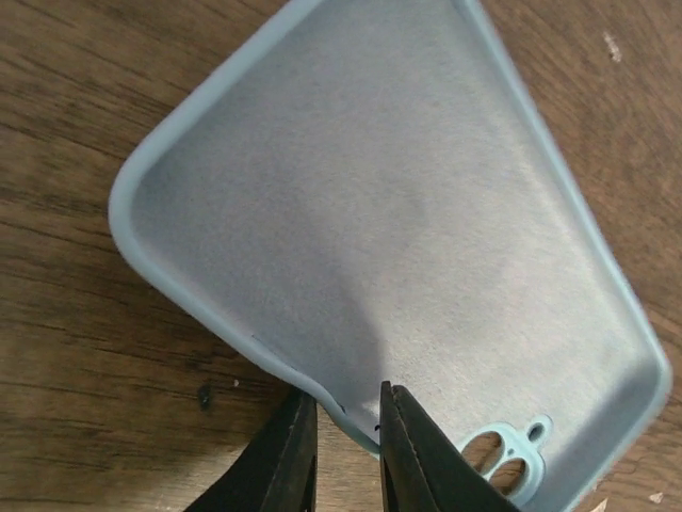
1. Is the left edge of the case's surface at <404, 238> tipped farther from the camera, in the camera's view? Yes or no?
no
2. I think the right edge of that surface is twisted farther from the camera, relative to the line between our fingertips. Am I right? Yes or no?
yes
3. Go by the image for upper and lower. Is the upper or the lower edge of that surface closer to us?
the upper edge
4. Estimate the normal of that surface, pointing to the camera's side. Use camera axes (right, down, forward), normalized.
(0.38, 0.17, -0.91)
